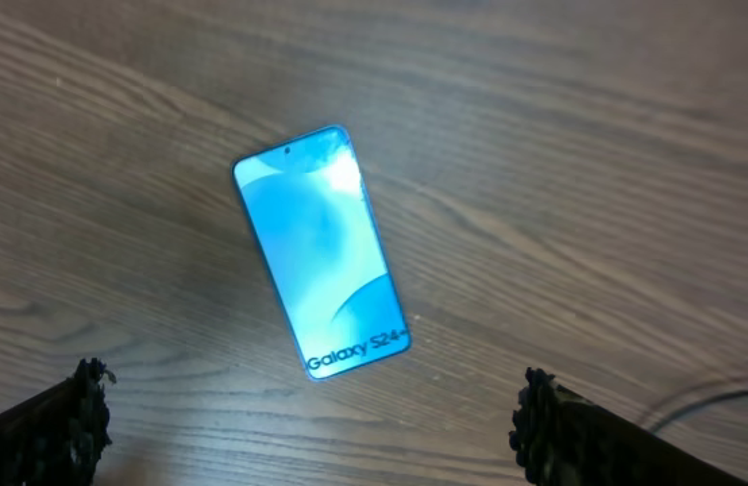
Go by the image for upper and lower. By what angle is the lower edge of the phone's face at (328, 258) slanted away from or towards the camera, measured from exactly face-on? away from the camera by 12°
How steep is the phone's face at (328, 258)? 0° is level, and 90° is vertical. 0°
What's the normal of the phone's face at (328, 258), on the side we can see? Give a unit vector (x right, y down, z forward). x=0.19, y=0.18, z=-0.97
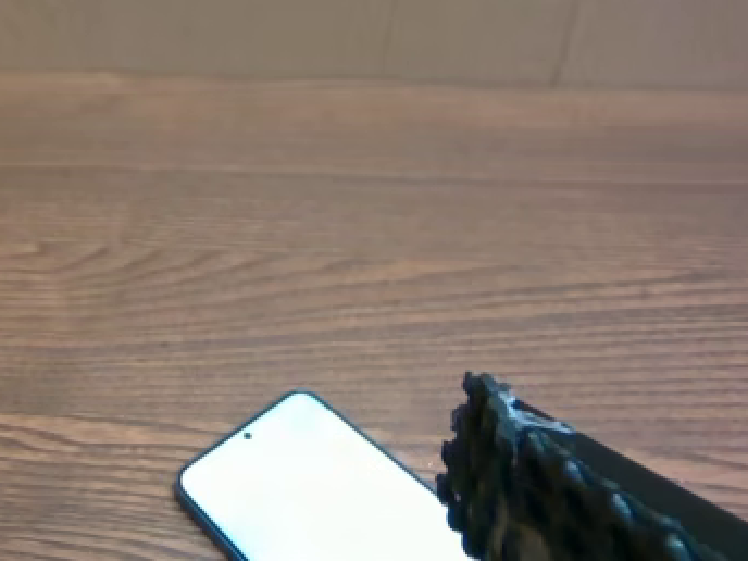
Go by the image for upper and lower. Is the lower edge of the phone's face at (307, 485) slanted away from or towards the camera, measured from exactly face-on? towards the camera
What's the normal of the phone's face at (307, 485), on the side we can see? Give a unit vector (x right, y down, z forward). x=0.18, y=-0.77, z=-0.62
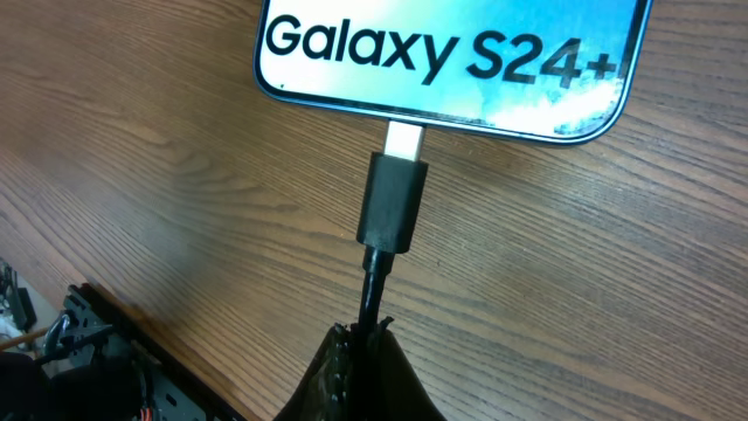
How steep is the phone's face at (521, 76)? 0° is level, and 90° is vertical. 14°
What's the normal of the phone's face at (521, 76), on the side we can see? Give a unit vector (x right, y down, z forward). x=-0.19, y=0.09, z=-0.98
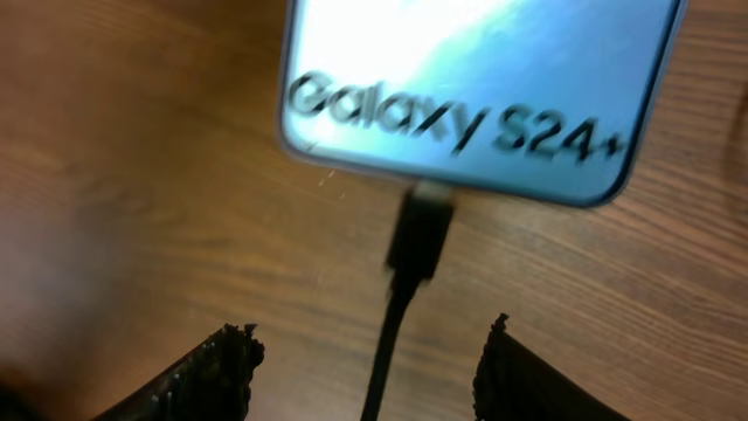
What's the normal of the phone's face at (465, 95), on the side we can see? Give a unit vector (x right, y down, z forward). x=-0.14, y=0.19, z=-0.97
